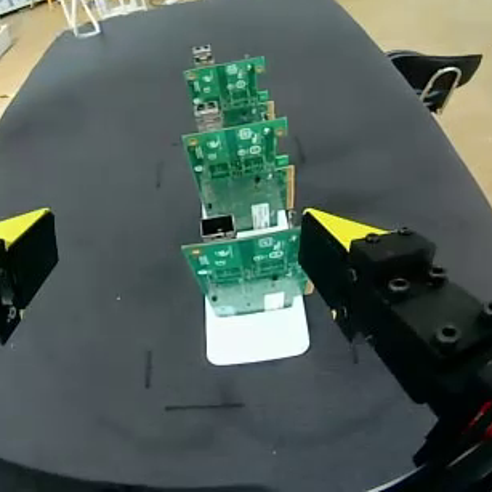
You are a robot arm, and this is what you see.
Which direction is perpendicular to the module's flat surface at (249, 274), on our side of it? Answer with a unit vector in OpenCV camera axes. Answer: x=0.11, y=0.87, z=-0.47
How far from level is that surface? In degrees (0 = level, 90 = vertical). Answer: 90 deg
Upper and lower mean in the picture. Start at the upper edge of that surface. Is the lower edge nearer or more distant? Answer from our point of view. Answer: more distant
